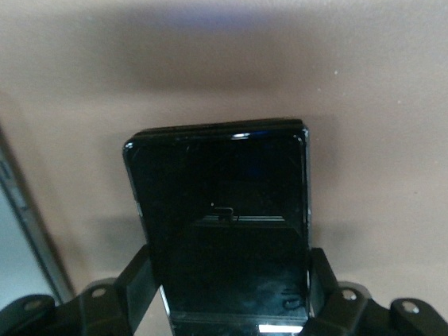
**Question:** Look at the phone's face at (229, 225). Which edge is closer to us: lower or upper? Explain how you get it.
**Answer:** Normal (right, down, forward): (-0.15, 0.38, -0.91)
Result: Upper

